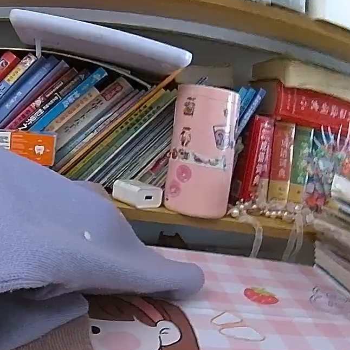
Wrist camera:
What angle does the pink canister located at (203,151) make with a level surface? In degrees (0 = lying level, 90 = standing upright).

88 deg

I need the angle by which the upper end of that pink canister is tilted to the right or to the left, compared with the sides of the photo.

7 deg right

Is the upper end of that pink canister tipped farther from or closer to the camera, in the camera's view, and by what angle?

2 deg closer

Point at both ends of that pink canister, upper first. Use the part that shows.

(210,86) and (194,216)

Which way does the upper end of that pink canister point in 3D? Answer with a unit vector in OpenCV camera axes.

(0.14, -0.99, -0.10)

